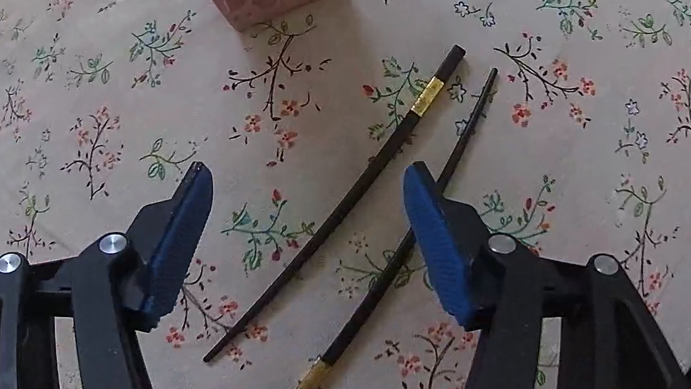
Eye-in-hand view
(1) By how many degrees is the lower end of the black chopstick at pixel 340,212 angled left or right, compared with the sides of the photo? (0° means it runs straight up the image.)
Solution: Left by 39 degrees
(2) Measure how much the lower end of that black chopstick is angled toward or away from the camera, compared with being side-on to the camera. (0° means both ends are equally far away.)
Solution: Away by 4 degrees
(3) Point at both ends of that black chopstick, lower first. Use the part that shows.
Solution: 204,360 and 460,47
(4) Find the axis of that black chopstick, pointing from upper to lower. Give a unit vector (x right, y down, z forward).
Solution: [-0.62, 0.79, 0.01]
